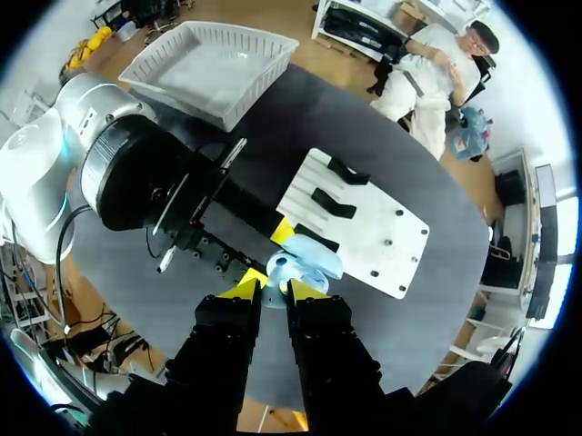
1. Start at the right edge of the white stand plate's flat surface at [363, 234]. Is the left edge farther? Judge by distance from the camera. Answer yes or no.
No.
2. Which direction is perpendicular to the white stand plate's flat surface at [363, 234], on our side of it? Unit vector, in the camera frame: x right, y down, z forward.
x=0.13, y=-0.09, z=-0.99
